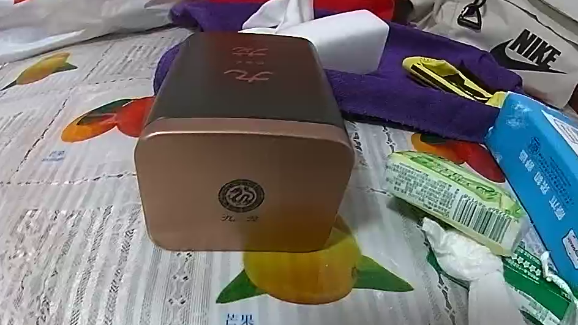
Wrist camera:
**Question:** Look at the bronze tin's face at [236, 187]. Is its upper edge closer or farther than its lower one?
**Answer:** Closer

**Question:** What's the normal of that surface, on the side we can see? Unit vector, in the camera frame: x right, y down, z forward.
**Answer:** x=0.10, y=0.57, z=-0.82

